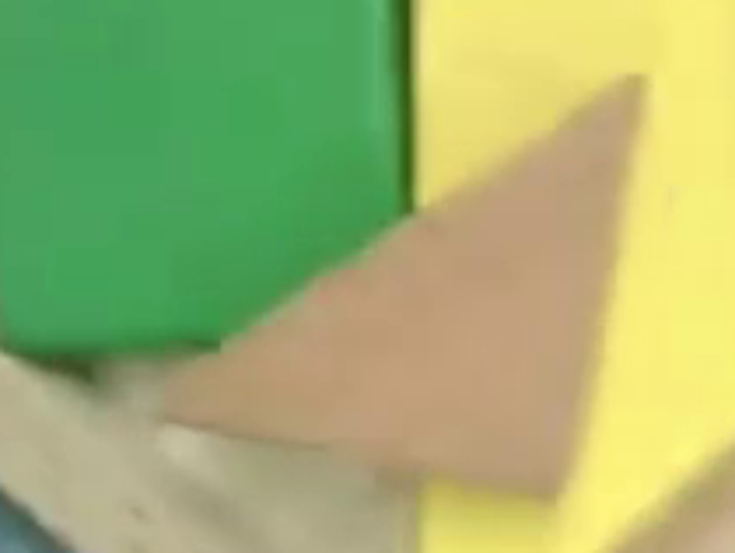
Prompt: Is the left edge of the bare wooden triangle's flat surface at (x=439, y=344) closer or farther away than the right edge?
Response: farther away

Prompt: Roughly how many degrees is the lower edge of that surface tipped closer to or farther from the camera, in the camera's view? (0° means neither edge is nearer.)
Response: 11 degrees farther from the camera

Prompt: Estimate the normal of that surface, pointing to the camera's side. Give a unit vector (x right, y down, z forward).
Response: x=-0.20, y=0.15, z=-0.97

